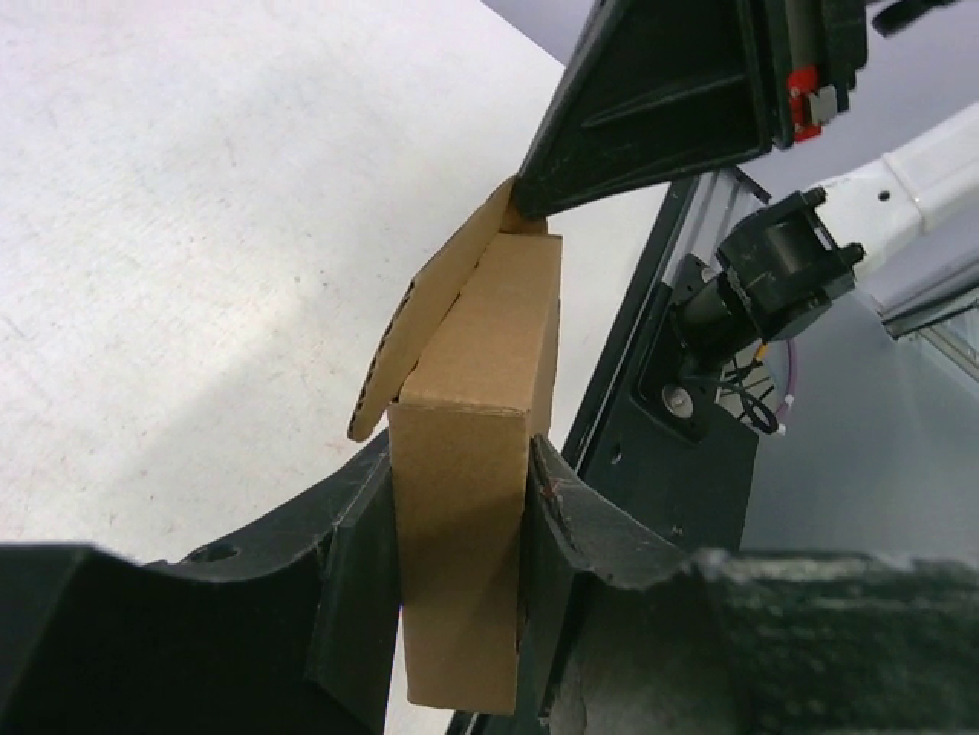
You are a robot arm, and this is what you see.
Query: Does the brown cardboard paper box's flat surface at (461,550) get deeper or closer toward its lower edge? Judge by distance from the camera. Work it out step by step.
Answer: Normal (right, down, forward): x=-0.09, y=0.43, z=-0.90
Result: Deeper
